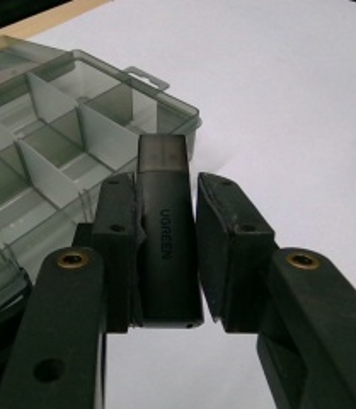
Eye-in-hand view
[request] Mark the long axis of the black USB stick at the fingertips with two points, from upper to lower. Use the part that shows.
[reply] <163, 134> and <173, 327>
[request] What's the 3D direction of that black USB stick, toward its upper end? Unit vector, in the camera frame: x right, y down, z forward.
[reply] x=-0.06, y=-0.88, z=0.47
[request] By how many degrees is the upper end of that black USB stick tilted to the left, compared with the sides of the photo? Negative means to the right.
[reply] 3
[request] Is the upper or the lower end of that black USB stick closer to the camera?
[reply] Lower
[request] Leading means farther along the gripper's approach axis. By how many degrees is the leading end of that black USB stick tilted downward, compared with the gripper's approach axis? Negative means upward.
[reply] -44
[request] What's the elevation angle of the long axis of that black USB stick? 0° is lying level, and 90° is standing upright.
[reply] 12°
